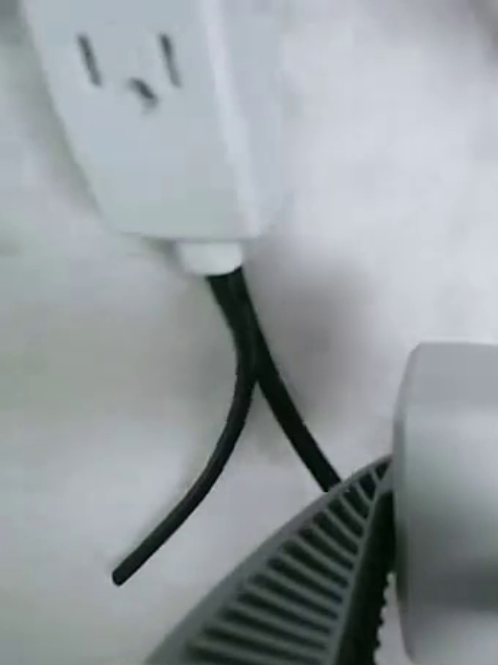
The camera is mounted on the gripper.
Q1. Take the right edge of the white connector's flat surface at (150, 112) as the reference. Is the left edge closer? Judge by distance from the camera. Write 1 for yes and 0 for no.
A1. 0

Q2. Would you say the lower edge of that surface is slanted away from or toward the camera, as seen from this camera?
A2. Away from the camera

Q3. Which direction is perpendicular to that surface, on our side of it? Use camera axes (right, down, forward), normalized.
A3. [-0.15, 0.69, -0.70]

